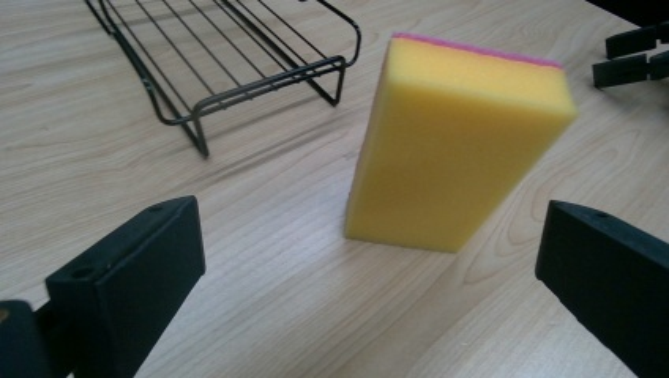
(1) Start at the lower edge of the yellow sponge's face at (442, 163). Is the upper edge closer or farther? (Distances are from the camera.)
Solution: Closer.
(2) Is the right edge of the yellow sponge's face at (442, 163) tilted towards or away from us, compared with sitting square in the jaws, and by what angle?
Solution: 6 degrees towards.
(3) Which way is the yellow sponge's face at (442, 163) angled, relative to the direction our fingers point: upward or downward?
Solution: Down.
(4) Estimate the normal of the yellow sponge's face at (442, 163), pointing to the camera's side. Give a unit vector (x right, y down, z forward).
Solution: x=-0.10, y=0.78, z=-0.62
